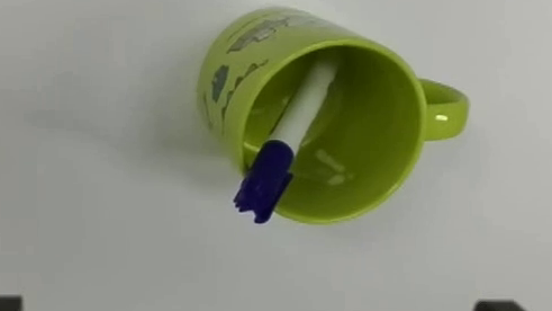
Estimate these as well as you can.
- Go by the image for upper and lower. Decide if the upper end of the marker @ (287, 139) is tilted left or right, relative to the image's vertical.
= Right
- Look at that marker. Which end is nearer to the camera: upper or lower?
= Lower
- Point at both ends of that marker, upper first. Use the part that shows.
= (330, 57) and (245, 217)
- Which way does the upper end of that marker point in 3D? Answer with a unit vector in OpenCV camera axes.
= [0.32, -0.62, 0.72]
